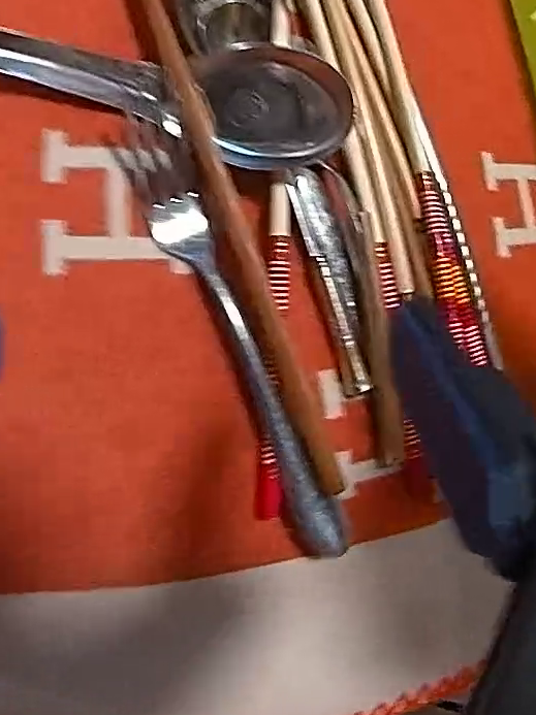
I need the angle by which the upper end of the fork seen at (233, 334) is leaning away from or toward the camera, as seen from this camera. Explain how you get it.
Ends: upper (130, 107); lower (338, 555)
Axis, lower to upper (right, down, forward): [-0.42, -0.90, -0.09]
Result: 2° toward the camera
